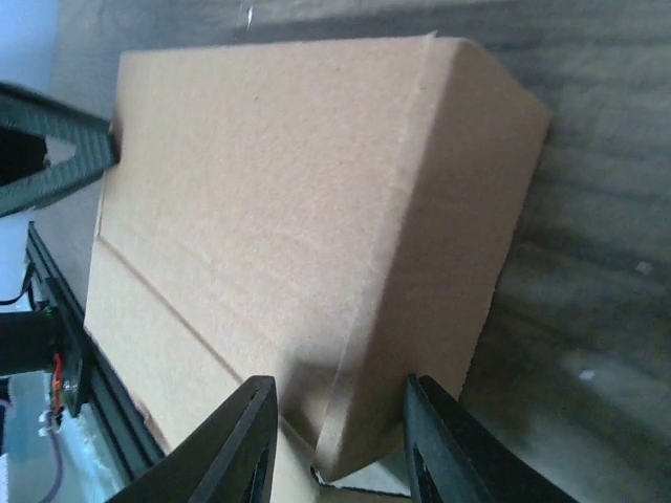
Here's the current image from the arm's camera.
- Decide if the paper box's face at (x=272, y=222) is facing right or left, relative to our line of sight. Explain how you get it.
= Normal (right, down, forward): (-0.70, -0.03, -0.71)
Result: Left
